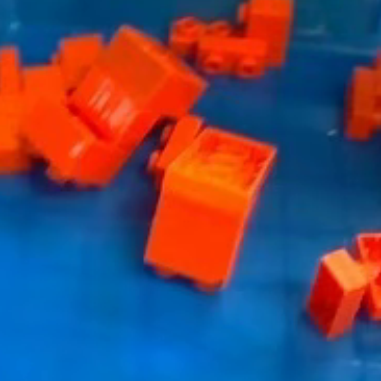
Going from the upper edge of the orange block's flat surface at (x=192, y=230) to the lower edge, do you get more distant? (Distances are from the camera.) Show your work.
Normal (right, down, forward): (-0.23, 0.35, -0.91)
Result: Yes.
